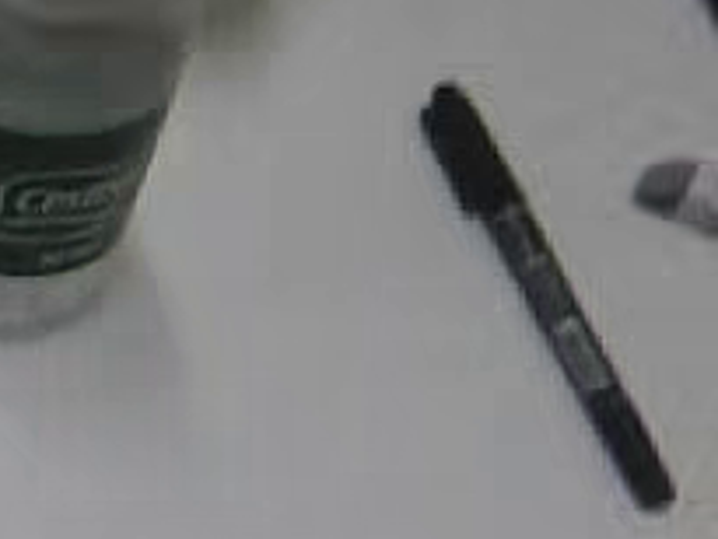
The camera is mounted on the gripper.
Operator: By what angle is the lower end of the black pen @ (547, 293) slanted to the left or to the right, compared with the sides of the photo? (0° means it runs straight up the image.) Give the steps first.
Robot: Ends: lower (666, 507); upper (433, 90)
Result: 29° right.
